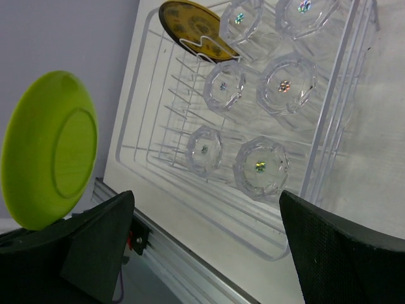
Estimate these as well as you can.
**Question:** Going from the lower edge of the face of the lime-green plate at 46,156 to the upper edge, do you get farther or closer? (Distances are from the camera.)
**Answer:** Closer.

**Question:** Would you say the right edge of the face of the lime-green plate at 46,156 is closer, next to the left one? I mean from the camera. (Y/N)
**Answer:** N

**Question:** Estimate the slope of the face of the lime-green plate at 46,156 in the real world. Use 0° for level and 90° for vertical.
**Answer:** 47°.

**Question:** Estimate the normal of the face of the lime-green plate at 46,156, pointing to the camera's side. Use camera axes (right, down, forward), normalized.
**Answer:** x=0.98, y=0.17, z=-0.09

